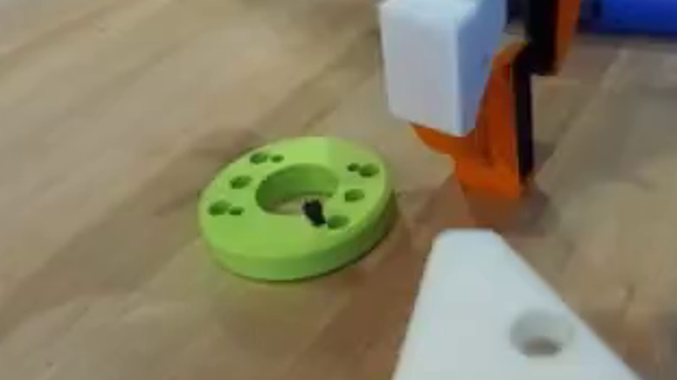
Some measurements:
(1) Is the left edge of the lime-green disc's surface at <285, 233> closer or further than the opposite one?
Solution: further
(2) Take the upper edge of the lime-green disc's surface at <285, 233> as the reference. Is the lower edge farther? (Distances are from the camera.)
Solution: no
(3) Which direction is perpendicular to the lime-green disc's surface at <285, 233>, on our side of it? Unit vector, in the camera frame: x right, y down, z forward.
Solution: [-0.18, -0.75, -0.64]
